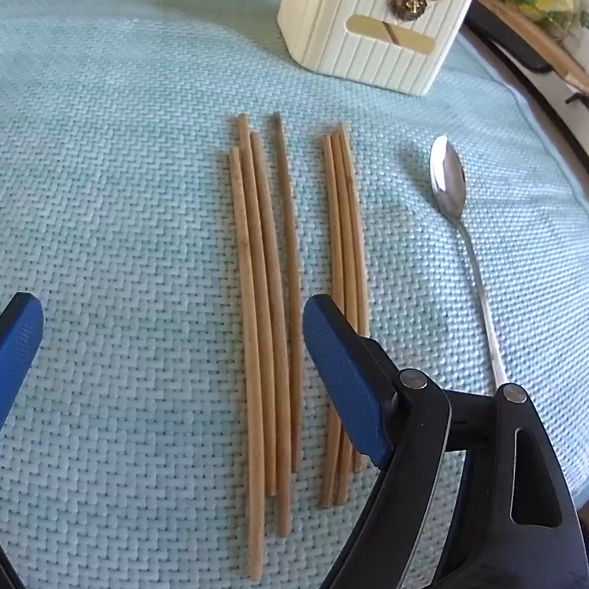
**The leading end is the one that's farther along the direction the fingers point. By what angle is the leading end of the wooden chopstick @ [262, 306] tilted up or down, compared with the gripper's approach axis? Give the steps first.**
Ends: upper [240, 114]; lower [270, 495]
Axis, lower to upper (right, down, forward): [-0.13, -0.90, 0.42]
Fingers: [-0.30, -0.50, 0.82]
Result: 34 degrees up

